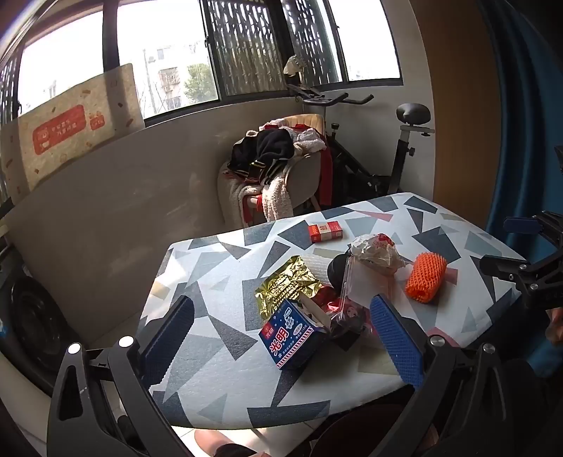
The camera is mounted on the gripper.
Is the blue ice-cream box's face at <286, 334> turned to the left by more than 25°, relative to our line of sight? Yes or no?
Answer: Yes
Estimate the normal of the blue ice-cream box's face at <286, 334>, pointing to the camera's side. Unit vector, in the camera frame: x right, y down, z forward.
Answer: [-0.70, -0.40, -0.59]
